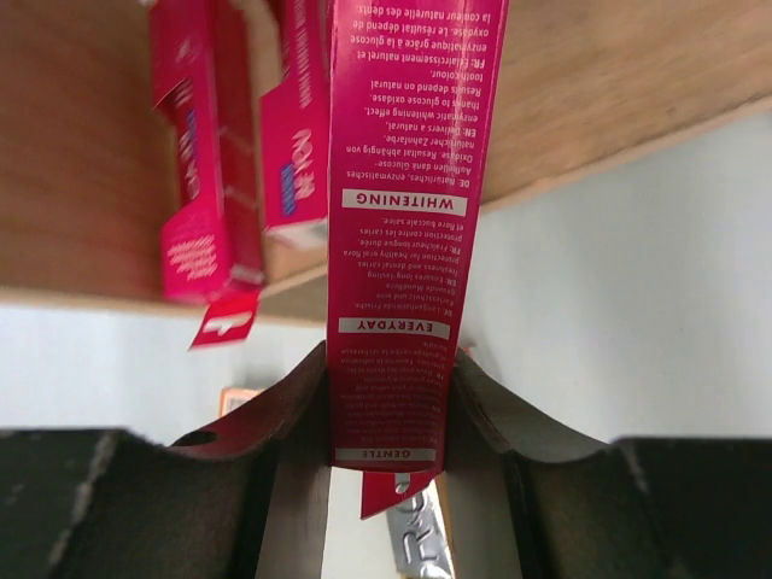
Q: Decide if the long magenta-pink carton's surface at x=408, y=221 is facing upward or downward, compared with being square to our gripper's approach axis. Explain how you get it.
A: Normal (right, down, forward): (0.04, 0.38, -0.93)
Fingers: (0.01, -0.77, 0.64)
Result: Up
